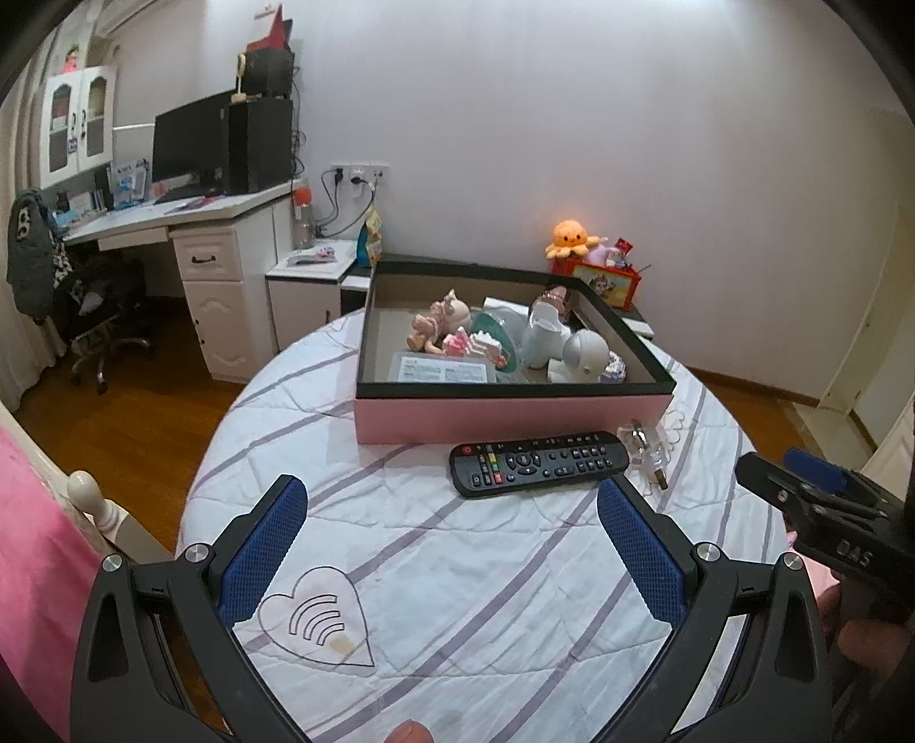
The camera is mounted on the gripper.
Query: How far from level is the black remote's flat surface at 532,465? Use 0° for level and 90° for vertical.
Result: 3 deg
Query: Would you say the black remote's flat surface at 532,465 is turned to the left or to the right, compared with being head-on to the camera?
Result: to the right
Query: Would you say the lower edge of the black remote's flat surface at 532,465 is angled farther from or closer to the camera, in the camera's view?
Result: closer to the camera
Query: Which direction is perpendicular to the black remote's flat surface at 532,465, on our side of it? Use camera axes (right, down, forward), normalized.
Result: x=0.13, y=-0.75, z=-0.65
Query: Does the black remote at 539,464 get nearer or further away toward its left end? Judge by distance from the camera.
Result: nearer
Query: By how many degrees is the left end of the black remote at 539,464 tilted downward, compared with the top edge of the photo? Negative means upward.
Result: 8
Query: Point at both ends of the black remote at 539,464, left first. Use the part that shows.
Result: 450,473 and 627,450
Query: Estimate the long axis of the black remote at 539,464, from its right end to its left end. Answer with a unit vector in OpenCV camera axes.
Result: x=-0.97, y=0.03, z=-0.22
